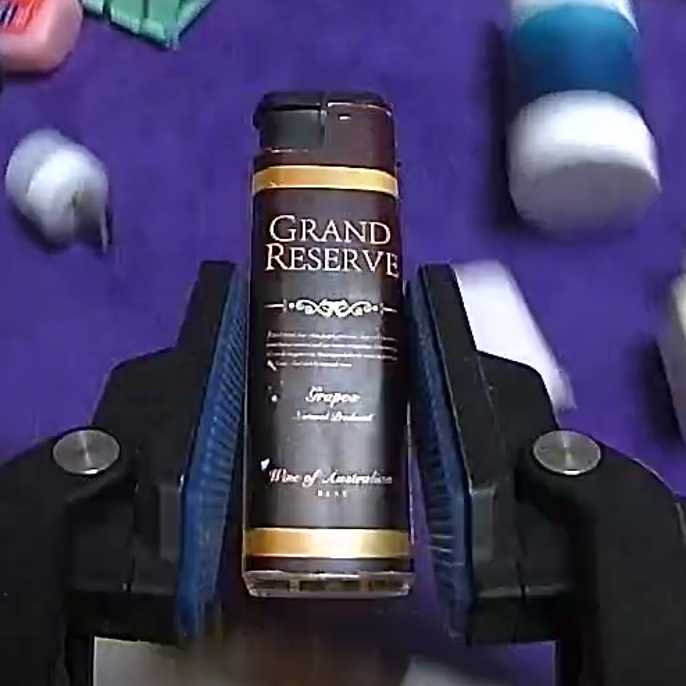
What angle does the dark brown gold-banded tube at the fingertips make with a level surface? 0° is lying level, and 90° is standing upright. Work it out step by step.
Ends: lower (325, 596); upper (325, 93)
Axis, upper to lower (right, down, forward): [0.01, 0.96, -0.27]
Up: [-0.13, -0.39, -0.91]
Result: 8°

